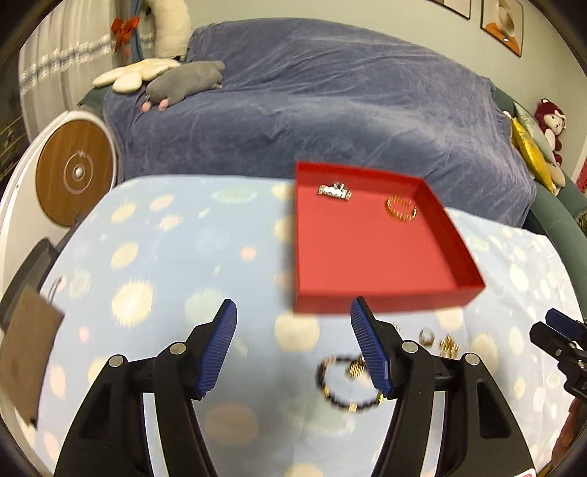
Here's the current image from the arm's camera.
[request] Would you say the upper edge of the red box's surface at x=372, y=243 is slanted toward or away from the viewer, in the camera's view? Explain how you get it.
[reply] Normal (right, down, forward): (0.06, -0.68, -0.73)
Result: away
